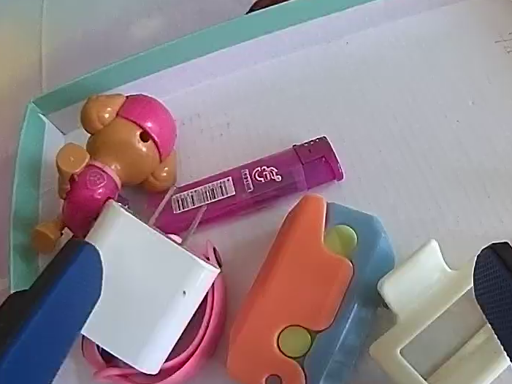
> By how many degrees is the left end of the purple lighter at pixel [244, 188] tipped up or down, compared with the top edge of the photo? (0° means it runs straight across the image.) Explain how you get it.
Ends: left [153, 221]; right [336, 154]
Result: down by 20°
